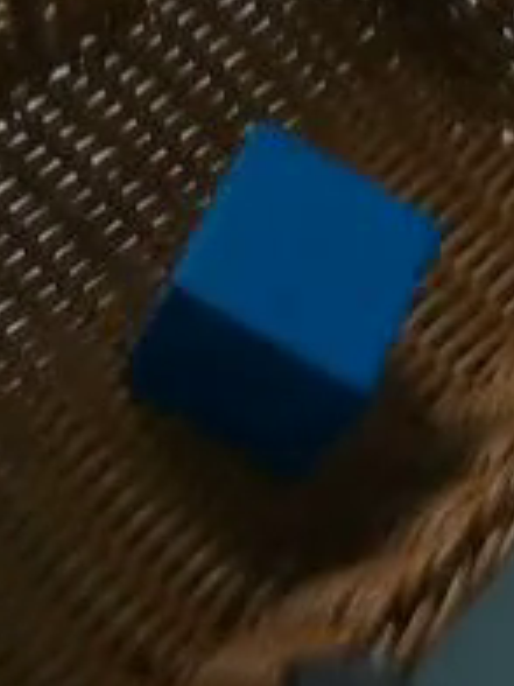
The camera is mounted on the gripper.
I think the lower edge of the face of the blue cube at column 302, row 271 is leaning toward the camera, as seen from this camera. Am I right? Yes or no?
Yes
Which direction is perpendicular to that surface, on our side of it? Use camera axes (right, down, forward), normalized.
(0.09, -0.55, -0.83)
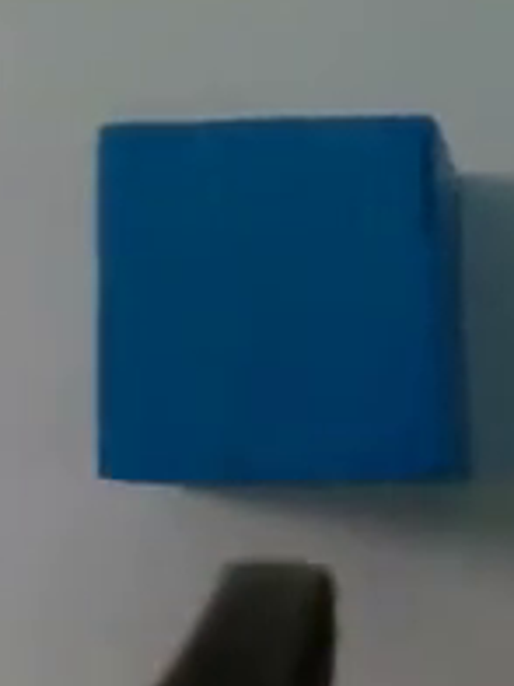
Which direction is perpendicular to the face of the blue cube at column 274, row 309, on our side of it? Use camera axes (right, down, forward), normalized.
(-0.17, -0.11, -0.98)
